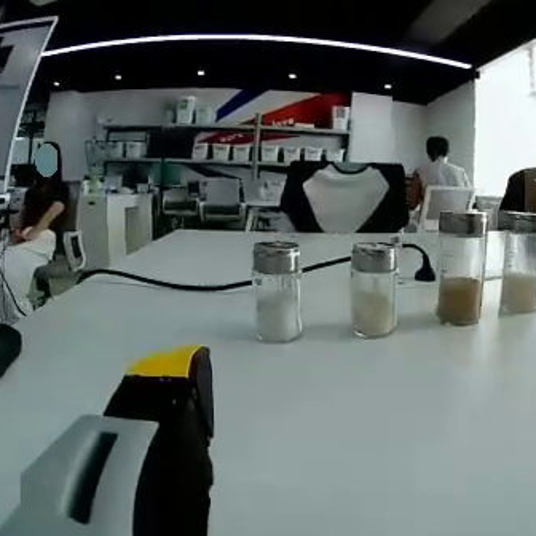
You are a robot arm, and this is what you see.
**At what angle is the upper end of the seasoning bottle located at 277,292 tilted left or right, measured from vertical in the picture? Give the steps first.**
Ends: upper 275,243; lower 281,341
Result: 4° left.

